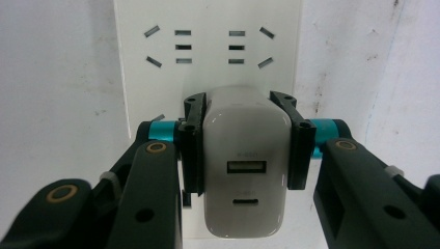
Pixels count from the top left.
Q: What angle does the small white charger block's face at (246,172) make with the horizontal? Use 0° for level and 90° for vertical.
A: 2 degrees
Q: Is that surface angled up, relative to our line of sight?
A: nope
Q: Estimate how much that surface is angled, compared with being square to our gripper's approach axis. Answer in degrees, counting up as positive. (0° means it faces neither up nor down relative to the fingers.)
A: 2
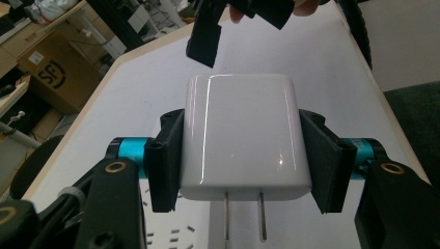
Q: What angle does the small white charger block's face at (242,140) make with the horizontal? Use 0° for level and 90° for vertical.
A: 28 degrees
